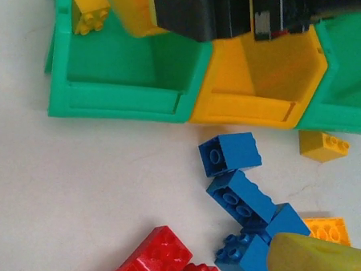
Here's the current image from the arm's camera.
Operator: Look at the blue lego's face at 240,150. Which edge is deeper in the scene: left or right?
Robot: Right
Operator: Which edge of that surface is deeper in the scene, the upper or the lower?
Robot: Upper
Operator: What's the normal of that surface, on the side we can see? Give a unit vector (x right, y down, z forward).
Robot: [0.50, -0.33, -0.80]
